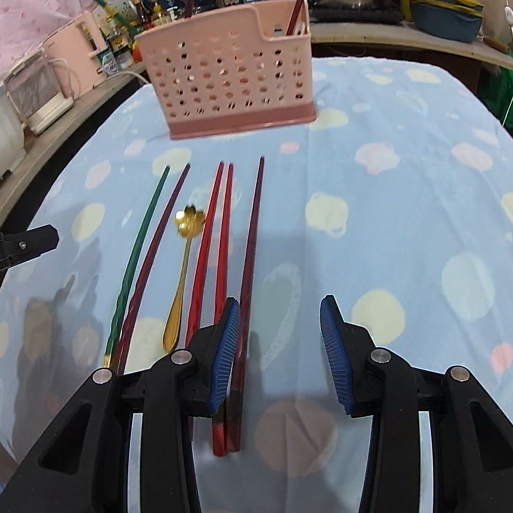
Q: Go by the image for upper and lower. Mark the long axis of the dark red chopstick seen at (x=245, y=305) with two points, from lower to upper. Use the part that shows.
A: (x=233, y=451) and (x=262, y=156)
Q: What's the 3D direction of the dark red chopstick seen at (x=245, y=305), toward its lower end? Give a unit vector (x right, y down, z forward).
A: (-0.08, 0.85, -0.52)
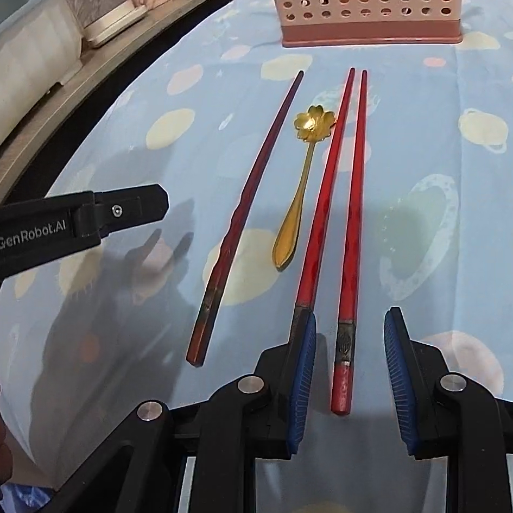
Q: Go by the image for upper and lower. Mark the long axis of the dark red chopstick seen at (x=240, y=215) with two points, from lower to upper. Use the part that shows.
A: (x=193, y=365) and (x=302, y=71)
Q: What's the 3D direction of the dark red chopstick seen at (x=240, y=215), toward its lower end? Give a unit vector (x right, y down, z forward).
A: (-0.27, 0.87, -0.41)
